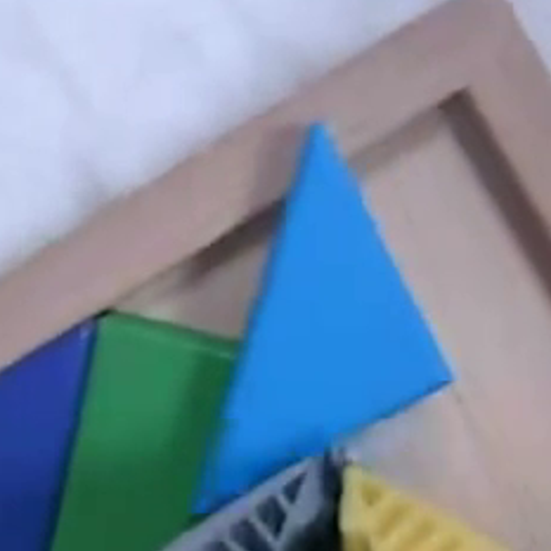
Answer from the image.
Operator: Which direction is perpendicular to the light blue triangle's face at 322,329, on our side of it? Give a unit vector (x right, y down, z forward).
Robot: x=0.00, y=0.01, z=-1.00
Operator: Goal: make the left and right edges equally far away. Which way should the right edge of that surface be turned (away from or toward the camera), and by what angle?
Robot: Turn it 2° toward the camera
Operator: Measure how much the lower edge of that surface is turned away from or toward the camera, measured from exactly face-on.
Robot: 3° away
